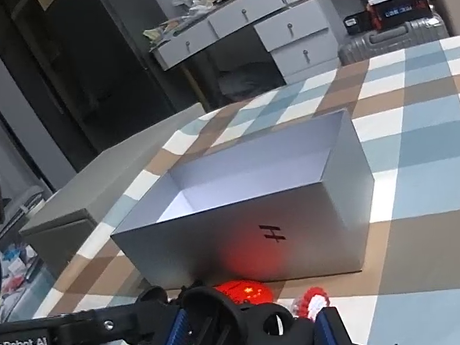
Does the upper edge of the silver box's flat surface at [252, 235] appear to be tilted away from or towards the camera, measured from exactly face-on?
Towards
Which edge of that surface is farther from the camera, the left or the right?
Left
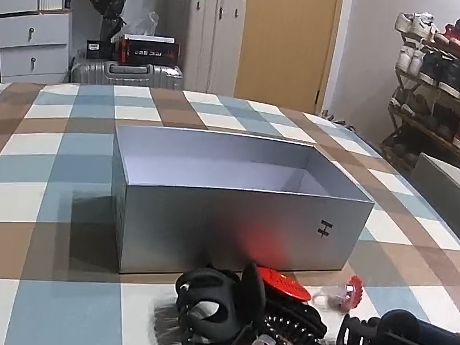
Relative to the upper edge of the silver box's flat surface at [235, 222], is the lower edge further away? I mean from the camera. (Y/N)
Y
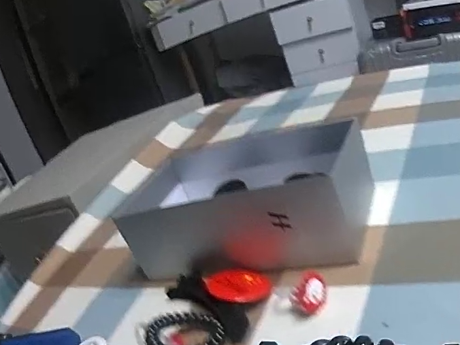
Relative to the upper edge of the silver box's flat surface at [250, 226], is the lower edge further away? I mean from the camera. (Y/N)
Y
